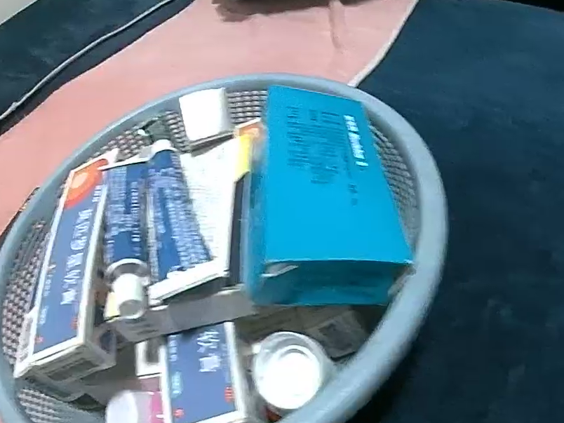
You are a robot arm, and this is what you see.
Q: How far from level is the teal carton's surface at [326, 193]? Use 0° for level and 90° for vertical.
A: 21 degrees
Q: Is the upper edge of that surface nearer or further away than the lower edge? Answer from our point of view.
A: Further away
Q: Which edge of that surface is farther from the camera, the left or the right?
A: Right
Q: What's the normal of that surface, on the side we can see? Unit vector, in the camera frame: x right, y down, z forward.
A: (0.11, -0.73, -0.67)
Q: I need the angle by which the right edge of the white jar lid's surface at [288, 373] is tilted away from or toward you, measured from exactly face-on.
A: 15 degrees toward
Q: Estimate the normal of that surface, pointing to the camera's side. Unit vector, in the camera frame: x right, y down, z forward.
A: (-0.26, -0.48, -0.84)
